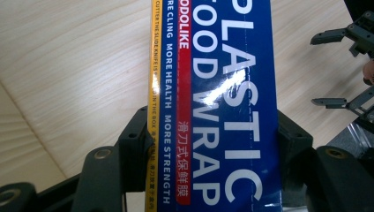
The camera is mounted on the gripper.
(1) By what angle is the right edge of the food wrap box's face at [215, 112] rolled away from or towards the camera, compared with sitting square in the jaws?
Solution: 3 degrees away
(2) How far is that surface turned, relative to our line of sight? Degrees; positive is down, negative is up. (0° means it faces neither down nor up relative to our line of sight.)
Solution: -8
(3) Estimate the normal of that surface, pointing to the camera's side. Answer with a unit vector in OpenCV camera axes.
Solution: x=0.06, y=-0.16, z=-0.99
